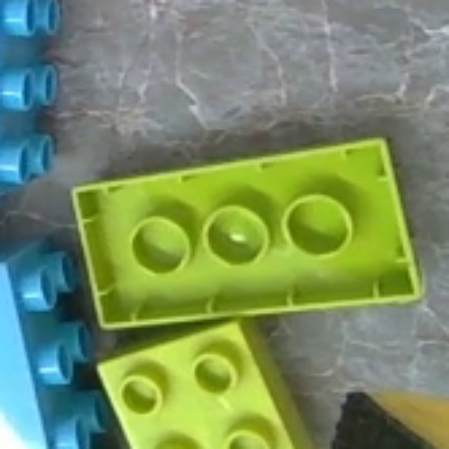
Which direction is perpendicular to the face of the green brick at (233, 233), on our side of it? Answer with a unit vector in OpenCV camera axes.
[-0.17, 0.18, -0.97]
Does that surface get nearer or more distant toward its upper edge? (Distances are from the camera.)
nearer
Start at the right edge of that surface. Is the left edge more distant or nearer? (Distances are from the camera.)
more distant
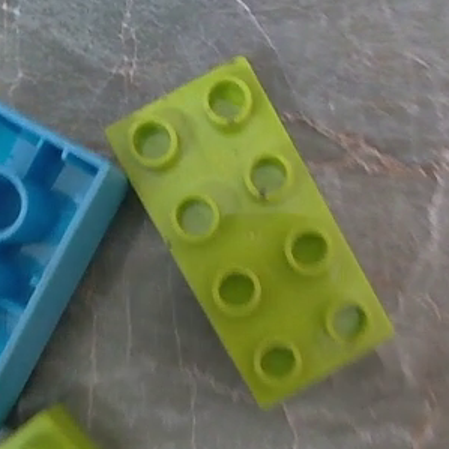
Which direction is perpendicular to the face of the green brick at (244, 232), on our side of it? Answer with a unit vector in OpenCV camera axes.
[-0.04, -0.09, -0.99]
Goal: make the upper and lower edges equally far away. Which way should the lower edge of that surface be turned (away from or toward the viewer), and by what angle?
turn it 5° away from the viewer
